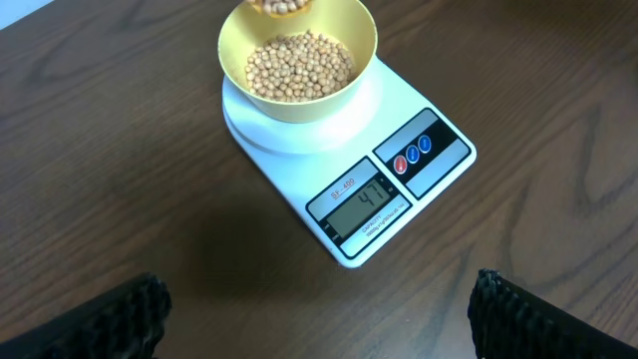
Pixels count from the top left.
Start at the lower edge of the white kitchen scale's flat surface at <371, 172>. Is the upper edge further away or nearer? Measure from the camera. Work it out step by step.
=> Normal (right, down, forward): [0.02, -0.31, -0.95]
Result: Further away.
